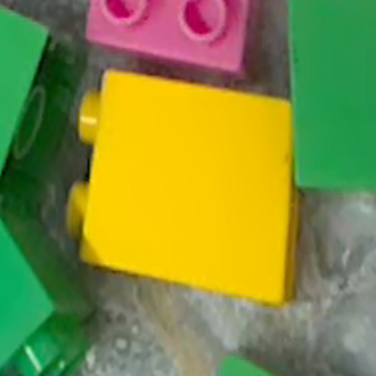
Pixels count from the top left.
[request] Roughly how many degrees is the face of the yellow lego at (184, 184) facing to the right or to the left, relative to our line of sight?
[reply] 11 deg left
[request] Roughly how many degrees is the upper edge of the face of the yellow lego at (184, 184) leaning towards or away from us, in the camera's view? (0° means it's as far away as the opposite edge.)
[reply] 3 deg away
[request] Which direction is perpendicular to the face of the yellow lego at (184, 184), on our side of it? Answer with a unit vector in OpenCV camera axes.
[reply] [-0.19, -0.06, -0.98]
